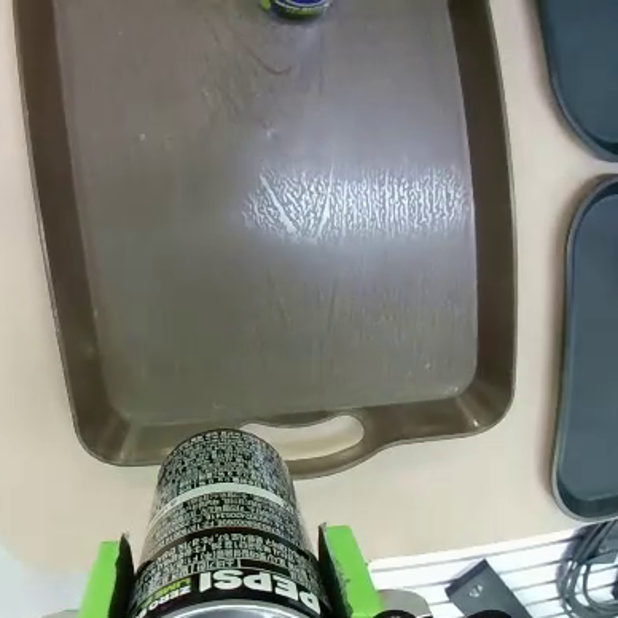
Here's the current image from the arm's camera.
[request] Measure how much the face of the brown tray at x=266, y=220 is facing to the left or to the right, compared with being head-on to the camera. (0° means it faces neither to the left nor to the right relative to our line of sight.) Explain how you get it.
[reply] Normal (right, down, forward): [0.11, 0.20, -0.97]
Result: 3° right
